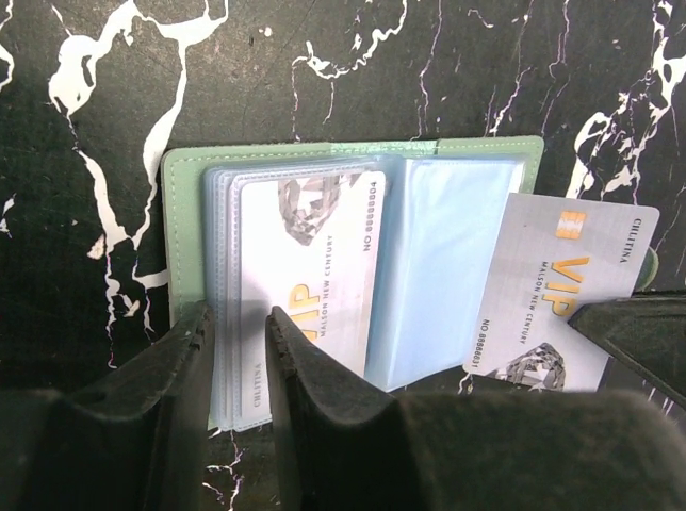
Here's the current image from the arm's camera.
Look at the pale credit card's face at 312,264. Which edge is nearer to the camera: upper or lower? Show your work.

Normal (right, down, forward): [0.59, 0.32, -0.74]
Result: The upper edge.

